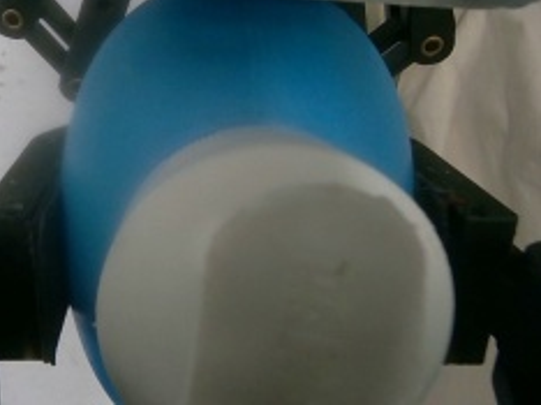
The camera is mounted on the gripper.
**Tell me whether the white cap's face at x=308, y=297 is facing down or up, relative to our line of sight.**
down

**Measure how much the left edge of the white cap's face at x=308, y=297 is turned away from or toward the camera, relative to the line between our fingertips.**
1° toward the camera

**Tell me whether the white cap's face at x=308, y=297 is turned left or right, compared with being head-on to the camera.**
right

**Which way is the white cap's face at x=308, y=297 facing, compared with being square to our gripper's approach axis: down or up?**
up

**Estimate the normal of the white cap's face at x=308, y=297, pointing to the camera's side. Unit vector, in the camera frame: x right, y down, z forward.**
x=0.21, y=0.25, z=-0.94

